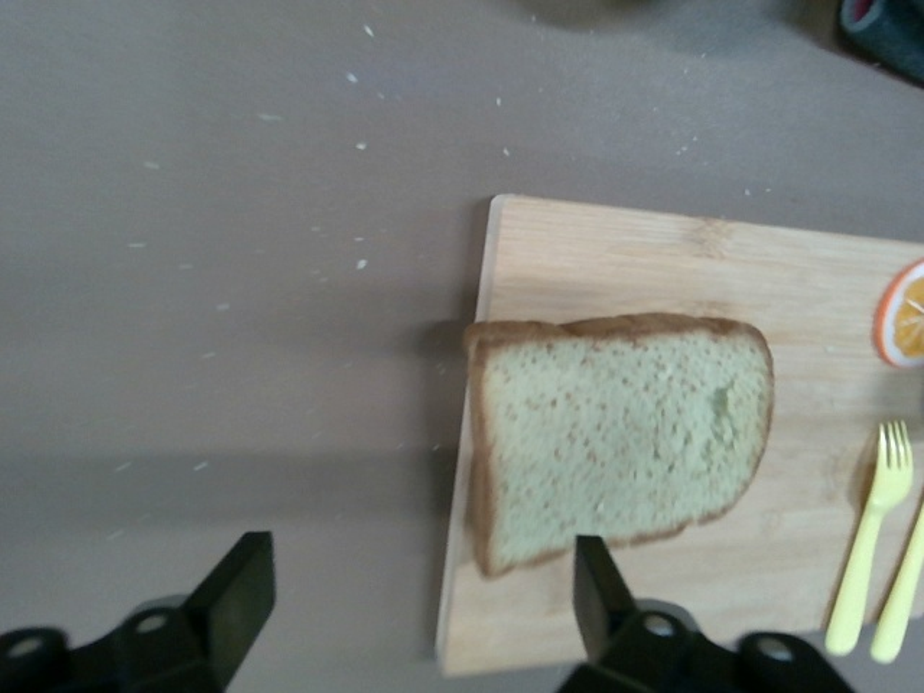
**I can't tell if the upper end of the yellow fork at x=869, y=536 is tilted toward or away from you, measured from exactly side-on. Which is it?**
Toward me

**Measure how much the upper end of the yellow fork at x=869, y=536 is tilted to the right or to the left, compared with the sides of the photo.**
17 deg to the right

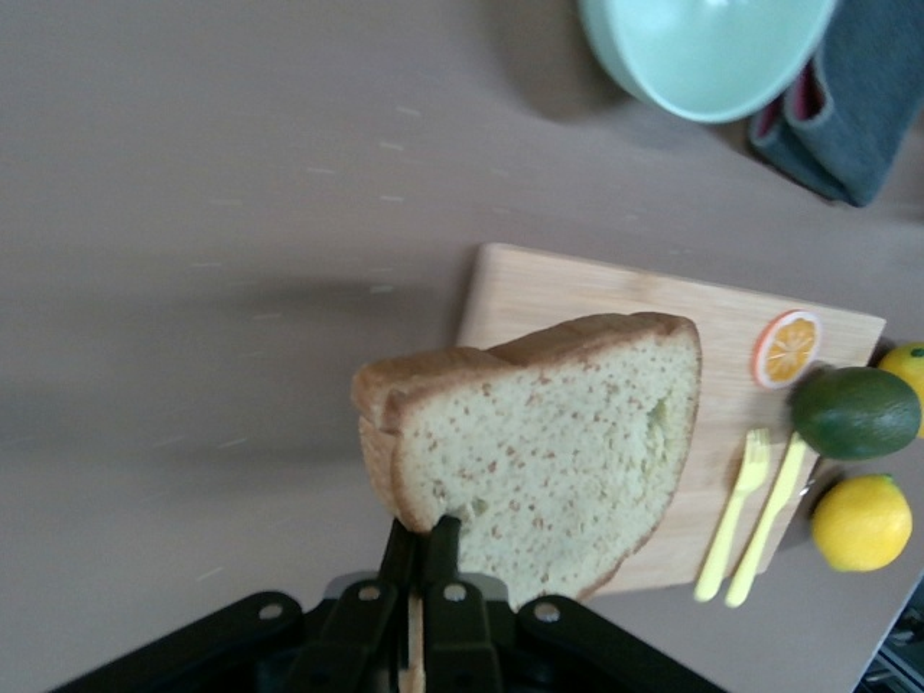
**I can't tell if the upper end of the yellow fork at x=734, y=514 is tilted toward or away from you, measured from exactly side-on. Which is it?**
Toward me

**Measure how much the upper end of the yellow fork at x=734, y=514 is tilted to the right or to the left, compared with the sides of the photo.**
22 deg to the right

